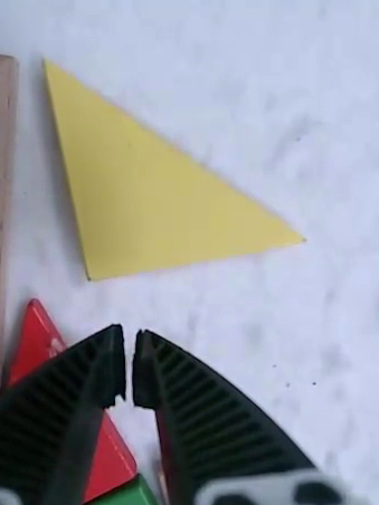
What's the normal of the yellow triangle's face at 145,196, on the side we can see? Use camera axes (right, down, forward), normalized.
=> [0.08, 0.09, -0.99]
